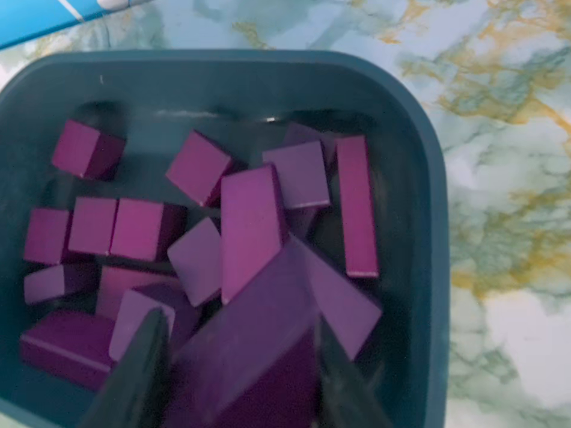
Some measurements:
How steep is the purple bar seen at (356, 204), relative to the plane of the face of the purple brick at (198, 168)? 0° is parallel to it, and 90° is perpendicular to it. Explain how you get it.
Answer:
Ends: lower (363, 277); upper (350, 136)
Axis, upper to lower (right, down, forward): (0.03, 1.00, -0.06)
Other normal: (-0.18, -0.04, -0.98)
Result: 1 degree.
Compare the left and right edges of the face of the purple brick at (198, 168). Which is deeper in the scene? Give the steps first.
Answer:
Normal (right, down, forward): (-0.18, -0.04, -0.98)
Result: Left.
